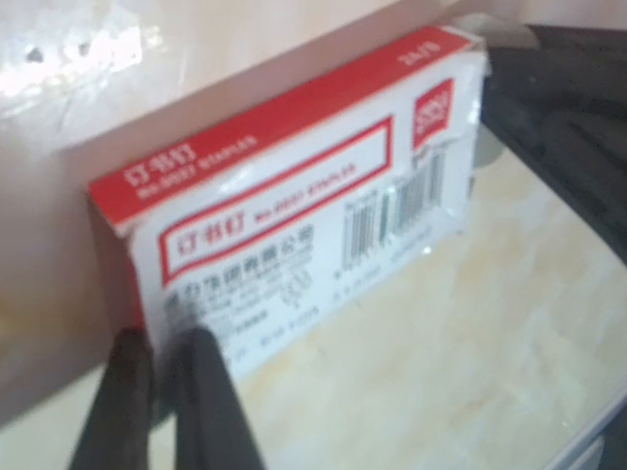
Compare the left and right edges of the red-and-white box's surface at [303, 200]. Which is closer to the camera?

Left.

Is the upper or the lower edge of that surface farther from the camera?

Lower.

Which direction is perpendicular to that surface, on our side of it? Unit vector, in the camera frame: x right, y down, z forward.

[0.65, 0.53, -0.55]

